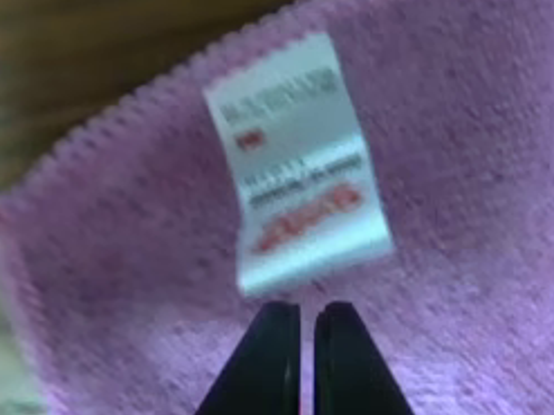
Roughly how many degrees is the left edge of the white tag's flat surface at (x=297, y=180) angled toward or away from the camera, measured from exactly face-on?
4° toward the camera
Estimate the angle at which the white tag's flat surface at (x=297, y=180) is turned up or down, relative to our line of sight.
8° down
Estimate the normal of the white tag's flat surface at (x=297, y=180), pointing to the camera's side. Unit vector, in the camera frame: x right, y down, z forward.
[0.04, 0.18, -0.98]
